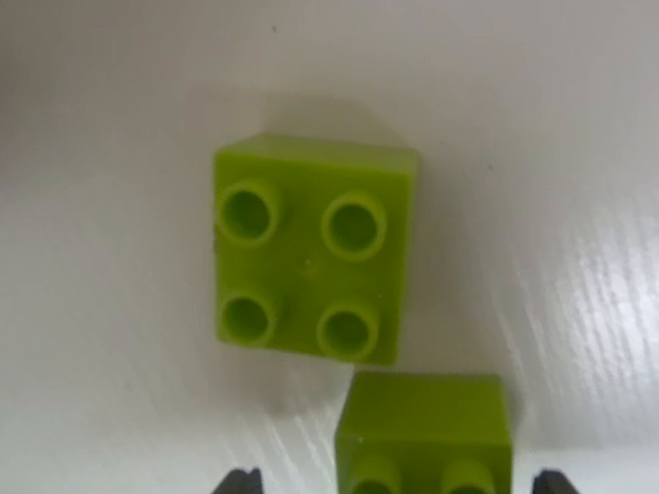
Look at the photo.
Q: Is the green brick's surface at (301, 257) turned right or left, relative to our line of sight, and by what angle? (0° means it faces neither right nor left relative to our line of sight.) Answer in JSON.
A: {"direction": "left", "degrees": 15}
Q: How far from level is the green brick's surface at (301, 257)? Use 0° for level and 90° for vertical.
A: 3 degrees
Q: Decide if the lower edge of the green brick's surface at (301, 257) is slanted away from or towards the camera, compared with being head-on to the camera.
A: away
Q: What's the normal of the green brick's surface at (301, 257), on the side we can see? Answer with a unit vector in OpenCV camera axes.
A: [-0.20, 0.31, -0.93]
